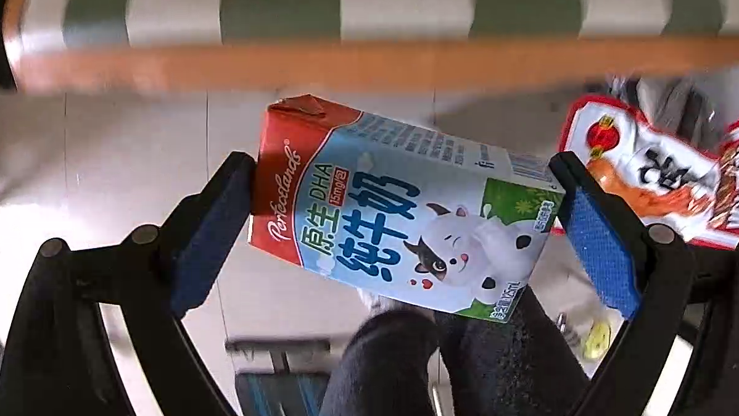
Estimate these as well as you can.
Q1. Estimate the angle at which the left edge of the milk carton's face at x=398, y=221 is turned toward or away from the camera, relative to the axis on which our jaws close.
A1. Away from the camera by 8 degrees

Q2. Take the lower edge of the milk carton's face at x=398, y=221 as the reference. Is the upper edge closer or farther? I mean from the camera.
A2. Closer

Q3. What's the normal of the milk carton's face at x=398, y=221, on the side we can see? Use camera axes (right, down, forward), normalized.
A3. [-0.19, 0.40, -0.90]

